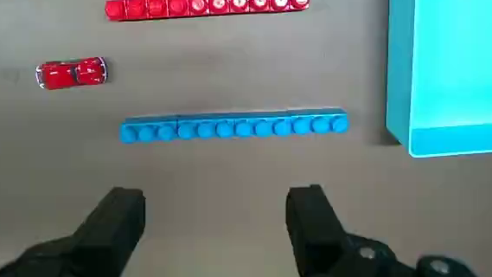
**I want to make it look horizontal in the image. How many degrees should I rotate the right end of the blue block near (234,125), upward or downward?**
Turn it downward by 2 degrees.

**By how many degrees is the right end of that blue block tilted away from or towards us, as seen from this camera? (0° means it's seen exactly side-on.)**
Away from us by 2 degrees.

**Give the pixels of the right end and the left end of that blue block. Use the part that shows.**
(347,121) and (120,130)

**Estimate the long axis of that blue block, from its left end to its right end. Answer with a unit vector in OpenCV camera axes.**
[1.00, -0.04, 0.06]

